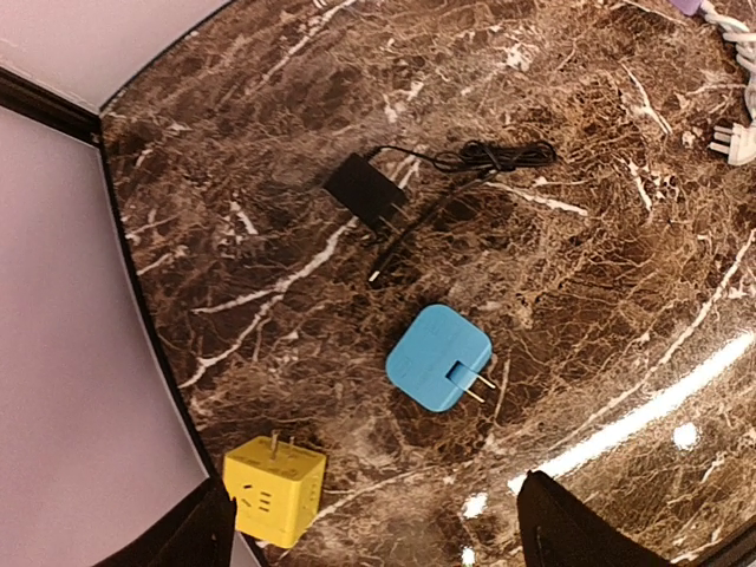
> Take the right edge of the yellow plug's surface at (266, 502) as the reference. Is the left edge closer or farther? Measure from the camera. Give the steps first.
Normal (right, down, forward): x=-0.20, y=-0.08, z=-0.98
Result: Farther.
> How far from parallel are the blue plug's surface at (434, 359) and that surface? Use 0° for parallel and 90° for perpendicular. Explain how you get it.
Normal (right, down, forward): x=-0.19, y=-0.06, z=-0.98
Other normal: x=-0.20, y=-0.08, z=-0.98
Result: 2°.
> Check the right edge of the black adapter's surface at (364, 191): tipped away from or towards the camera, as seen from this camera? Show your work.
Normal (right, down, forward): x=-0.21, y=-0.07, z=-0.98
Result: Towards.
